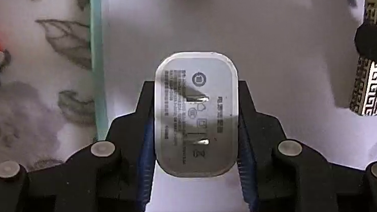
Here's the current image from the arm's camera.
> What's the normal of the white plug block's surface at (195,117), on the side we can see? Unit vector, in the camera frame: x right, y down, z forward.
[0.01, 0.09, -1.00]
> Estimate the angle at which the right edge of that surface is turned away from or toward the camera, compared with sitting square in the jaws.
0 degrees
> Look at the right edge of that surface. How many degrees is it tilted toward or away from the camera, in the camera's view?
Away from the camera by 2 degrees
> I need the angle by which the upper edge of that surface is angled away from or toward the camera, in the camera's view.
Toward the camera by 7 degrees
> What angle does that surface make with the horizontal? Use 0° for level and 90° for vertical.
9 degrees
